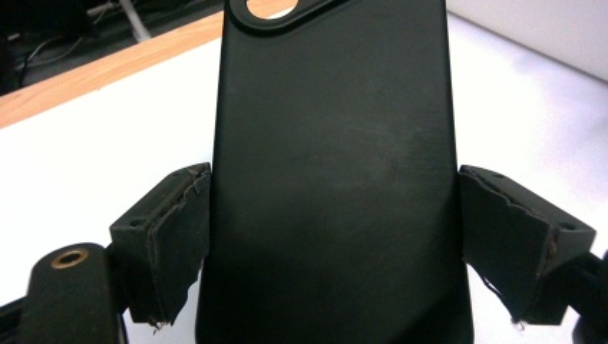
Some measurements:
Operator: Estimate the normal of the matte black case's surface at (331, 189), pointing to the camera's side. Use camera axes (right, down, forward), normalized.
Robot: x=-0.01, y=-0.12, z=-0.99
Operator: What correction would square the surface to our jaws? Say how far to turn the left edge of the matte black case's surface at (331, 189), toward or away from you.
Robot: 0°
